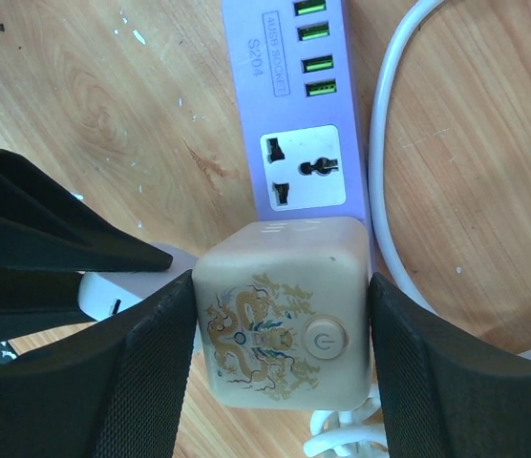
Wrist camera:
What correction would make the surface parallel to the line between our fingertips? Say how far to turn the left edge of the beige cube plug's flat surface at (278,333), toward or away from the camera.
turn it 10° toward the camera

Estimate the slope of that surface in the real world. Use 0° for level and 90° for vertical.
3°

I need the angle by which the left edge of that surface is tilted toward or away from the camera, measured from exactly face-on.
15° away

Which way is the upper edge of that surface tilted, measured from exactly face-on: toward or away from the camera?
toward

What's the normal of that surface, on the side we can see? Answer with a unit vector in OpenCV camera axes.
x=-0.26, y=0.24, z=-0.93

